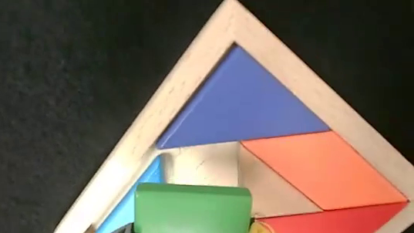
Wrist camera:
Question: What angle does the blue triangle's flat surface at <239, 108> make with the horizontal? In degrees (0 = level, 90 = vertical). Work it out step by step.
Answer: Normal (right, down, forward): x=0.08, y=0.31, z=-0.95
Up: x=0.13, y=0.27, z=-0.95
Result: 4°

